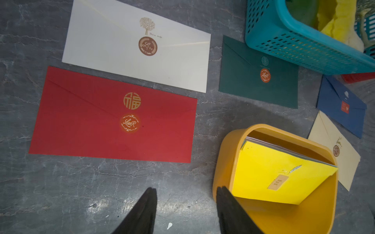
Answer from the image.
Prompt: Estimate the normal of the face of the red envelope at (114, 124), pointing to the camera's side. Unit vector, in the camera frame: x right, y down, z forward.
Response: (0.32, -0.04, -0.95)

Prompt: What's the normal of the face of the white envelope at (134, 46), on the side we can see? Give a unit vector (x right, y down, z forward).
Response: (0.31, -0.05, -0.95)

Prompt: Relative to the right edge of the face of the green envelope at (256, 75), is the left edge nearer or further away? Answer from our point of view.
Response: Nearer

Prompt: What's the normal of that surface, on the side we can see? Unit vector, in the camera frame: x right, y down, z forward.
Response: (0.32, -0.05, -0.95)

